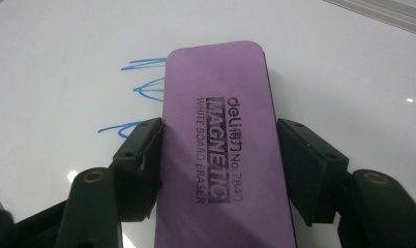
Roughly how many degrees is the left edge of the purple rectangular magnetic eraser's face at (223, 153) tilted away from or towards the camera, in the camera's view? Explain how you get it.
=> Normal (right, down, forward): x=-0.09, y=-0.33, z=-0.94
Result: away by 1 degree
